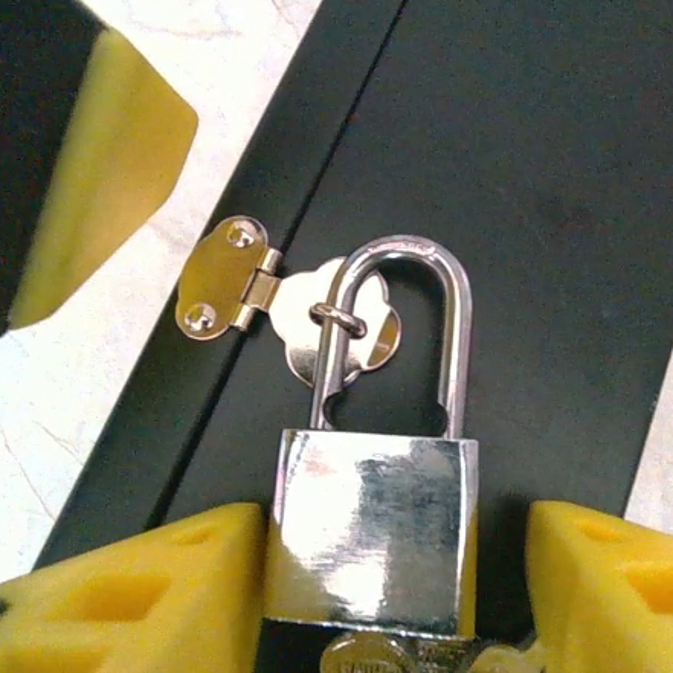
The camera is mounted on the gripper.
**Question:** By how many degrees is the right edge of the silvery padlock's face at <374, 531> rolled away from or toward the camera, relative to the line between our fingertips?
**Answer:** 2 deg toward the camera

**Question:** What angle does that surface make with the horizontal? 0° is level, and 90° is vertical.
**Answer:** 5 deg

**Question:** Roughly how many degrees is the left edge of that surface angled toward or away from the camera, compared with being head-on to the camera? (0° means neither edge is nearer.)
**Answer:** 4 deg away from the camera

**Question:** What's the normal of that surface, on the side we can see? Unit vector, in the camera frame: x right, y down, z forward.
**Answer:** (-0.13, -0.27, -0.95)

